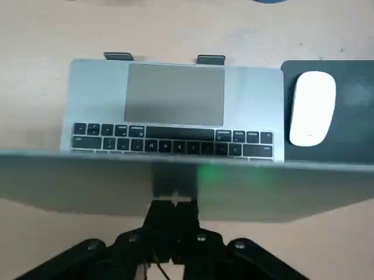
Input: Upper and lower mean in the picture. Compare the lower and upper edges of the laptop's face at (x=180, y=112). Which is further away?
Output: Upper.
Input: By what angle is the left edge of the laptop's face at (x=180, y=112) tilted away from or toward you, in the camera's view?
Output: 2 deg away.
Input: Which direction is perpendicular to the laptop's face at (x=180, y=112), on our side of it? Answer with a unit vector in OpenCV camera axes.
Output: x=-0.01, y=-0.12, z=-0.99
